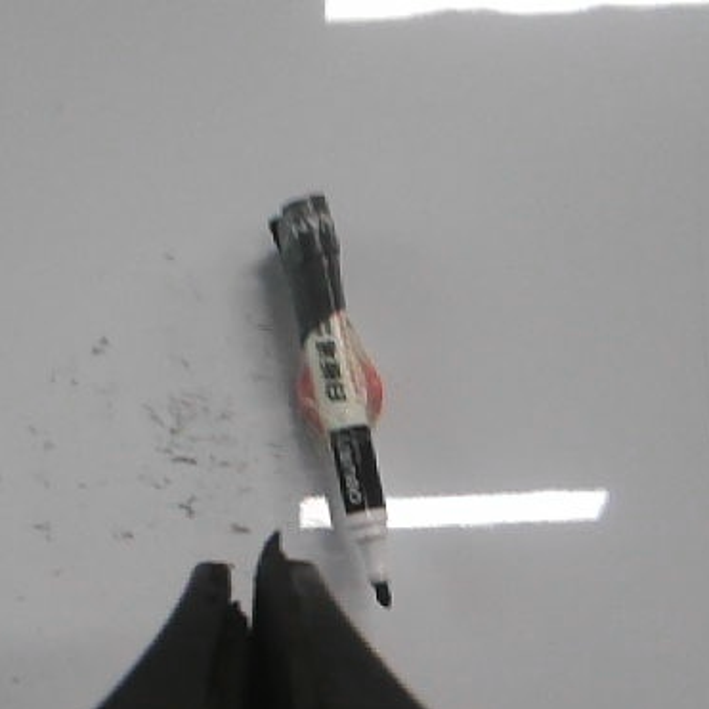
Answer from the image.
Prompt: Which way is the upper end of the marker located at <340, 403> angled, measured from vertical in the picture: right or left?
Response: Left

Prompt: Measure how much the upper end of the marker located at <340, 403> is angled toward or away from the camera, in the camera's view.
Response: Away by 7 degrees

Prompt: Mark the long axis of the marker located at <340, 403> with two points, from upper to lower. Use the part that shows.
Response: <297, 199> and <384, 607>

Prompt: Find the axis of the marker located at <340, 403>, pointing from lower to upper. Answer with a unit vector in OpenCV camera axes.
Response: [-0.21, -0.96, 0.17]

